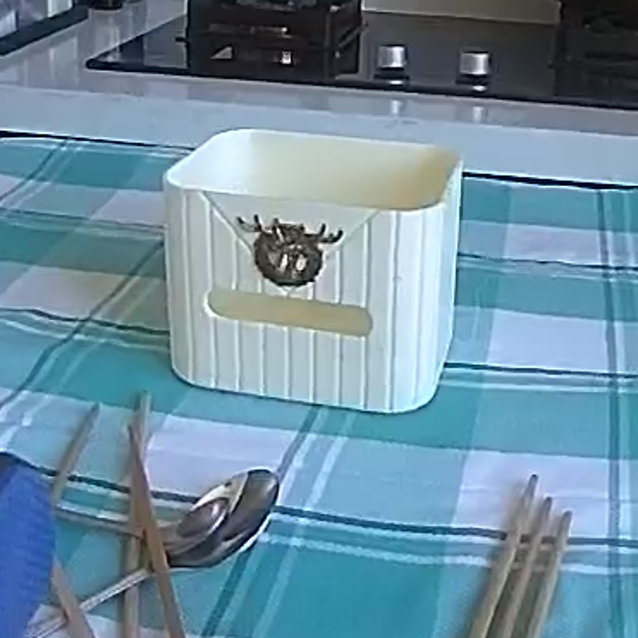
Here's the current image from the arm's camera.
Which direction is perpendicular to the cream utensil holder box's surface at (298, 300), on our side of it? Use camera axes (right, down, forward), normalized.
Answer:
x=-0.25, y=0.44, z=-0.86
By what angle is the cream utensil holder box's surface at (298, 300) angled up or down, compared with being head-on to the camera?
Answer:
Down by 26 deg.
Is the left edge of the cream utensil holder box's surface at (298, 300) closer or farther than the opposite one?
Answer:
Farther.
